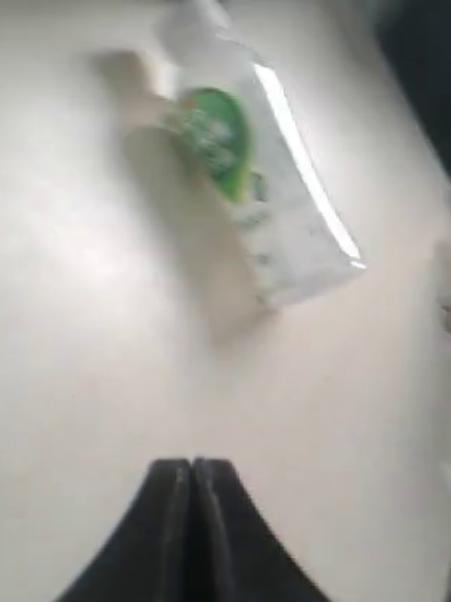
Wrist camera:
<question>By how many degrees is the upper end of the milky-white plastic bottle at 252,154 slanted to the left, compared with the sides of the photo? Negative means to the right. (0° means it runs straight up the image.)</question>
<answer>26</answer>
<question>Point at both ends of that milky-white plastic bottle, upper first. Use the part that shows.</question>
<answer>178,3 and 320,293</answer>
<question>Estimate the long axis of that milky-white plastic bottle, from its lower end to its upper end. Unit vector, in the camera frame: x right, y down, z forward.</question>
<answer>[-0.45, -0.89, -0.03]</answer>
